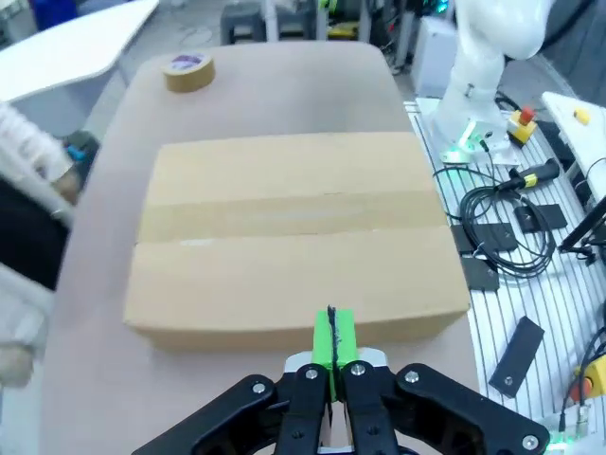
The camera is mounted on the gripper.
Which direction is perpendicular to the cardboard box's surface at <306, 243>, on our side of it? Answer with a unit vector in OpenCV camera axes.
(0.00, -0.50, -0.87)
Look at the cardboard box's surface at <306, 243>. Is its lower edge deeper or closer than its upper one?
closer
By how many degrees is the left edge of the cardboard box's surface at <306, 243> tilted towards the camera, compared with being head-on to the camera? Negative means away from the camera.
1
